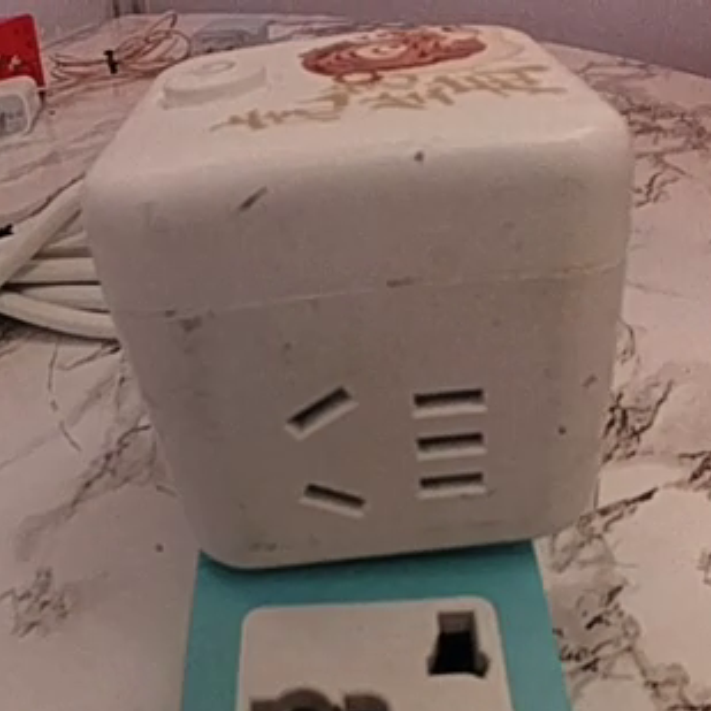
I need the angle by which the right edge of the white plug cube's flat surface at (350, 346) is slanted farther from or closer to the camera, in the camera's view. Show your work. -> Normal (right, down, forward): x=0.05, y=0.50, z=-0.86
Result: Farther by 3°.
